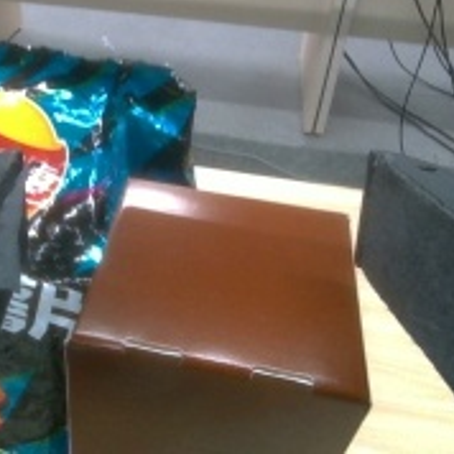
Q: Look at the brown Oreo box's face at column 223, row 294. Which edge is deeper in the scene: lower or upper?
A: the upper edge
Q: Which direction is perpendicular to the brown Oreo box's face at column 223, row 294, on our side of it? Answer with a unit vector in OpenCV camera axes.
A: [0.16, -0.72, -0.67]
